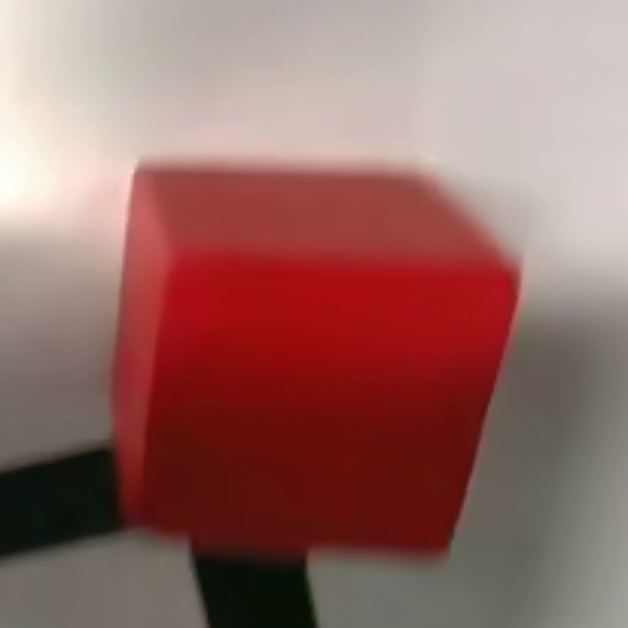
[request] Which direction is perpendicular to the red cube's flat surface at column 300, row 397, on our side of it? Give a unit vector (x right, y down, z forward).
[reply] (0.19, 0.38, -0.90)
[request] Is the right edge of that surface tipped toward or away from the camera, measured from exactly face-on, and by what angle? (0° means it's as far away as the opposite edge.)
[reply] Away from the camera by 12°.
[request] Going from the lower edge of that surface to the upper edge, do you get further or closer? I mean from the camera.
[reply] Closer.
